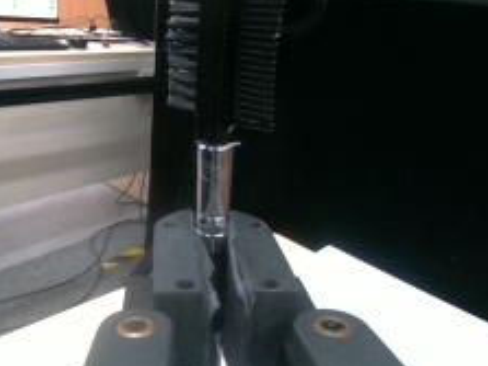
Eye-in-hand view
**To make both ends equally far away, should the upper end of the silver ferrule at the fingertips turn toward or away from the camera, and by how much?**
Turn it away from the camera by 19 deg

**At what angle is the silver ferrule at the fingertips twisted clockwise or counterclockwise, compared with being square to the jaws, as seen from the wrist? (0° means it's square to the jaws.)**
0 deg

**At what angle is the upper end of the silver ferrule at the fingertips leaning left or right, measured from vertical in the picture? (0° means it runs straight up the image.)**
Right by 3 deg

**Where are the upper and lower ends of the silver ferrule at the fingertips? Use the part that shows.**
[215, 143] and [209, 246]

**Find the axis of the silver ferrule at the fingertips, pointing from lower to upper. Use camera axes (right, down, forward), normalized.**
[0.07, -0.95, -0.30]

